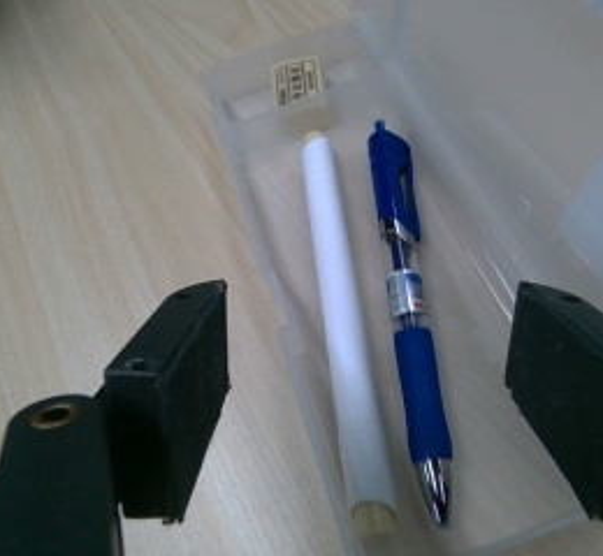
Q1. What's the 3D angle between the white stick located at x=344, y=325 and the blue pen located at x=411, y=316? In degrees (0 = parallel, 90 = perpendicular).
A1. 5 degrees.

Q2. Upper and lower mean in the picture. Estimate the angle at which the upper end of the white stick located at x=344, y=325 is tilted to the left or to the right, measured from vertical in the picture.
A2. To the left by 9 degrees.

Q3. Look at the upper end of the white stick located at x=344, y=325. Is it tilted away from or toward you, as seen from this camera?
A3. Away from me.

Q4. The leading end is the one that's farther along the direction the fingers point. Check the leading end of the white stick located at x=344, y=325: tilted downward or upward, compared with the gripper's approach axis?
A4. Upward.

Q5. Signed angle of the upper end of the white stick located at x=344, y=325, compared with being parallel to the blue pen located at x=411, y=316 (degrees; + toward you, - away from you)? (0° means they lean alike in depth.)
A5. -1

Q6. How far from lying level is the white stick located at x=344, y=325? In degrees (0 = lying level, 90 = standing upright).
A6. 0 degrees.

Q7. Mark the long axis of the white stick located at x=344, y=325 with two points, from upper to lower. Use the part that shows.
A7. x=313, y=132 and x=376, y=532

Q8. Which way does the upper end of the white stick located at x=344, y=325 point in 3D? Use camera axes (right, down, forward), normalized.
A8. [-0.10, -0.84, 0.53]

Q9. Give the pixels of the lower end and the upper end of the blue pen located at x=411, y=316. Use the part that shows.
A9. x=439, y=527 and x=384, y=120

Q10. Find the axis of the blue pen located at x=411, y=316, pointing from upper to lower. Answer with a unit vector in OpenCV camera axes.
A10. [0.01, 0.86, -0.52]

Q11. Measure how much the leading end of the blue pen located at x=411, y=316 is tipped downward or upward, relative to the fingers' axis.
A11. Upward by 41 degrees.

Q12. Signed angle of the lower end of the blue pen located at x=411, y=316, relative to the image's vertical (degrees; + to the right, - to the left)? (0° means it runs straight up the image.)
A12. 8

